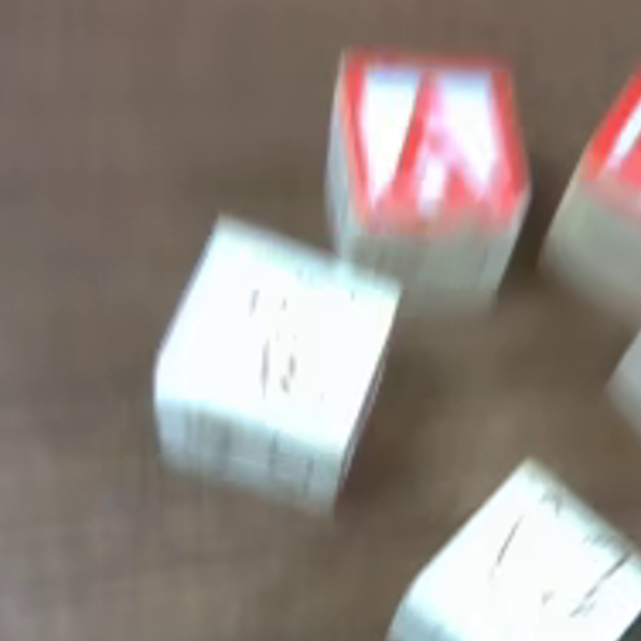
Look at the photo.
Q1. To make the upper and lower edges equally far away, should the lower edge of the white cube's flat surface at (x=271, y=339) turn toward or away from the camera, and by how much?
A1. Turn it 20° away from the camera.

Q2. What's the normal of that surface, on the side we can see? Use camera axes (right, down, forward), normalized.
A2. (0.06, -0.35, -0.93)

